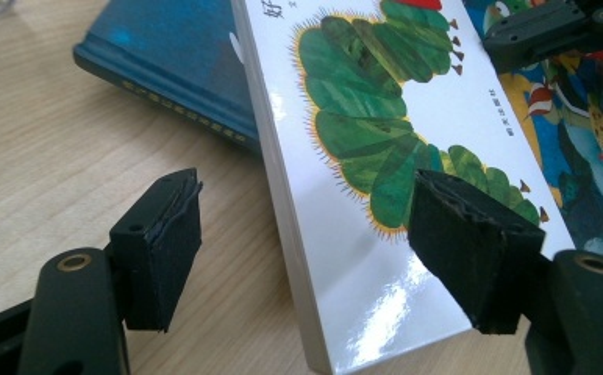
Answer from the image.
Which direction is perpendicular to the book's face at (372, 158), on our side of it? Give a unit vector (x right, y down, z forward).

(0.41, -0.33, -0.85)

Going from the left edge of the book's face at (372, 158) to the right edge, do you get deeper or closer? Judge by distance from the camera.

deeper

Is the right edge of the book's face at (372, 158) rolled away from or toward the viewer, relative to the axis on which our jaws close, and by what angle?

19° away from the viewer

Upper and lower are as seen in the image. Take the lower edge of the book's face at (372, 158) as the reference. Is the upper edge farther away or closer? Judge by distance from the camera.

farther away

